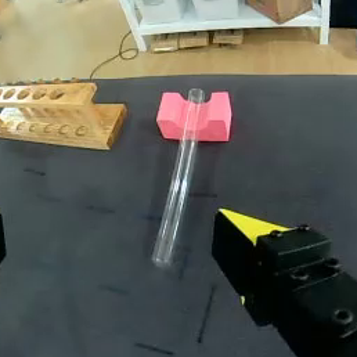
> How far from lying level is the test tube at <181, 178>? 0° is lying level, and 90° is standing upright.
7°
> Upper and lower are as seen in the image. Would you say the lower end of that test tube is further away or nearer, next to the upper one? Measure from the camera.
nearer
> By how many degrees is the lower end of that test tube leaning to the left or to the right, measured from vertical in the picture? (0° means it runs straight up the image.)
left by 12°
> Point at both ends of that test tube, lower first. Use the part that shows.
<160, 267> and <196, 88>
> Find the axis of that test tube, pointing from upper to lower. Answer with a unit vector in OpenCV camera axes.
(-0.18, 0.92, -0.34)
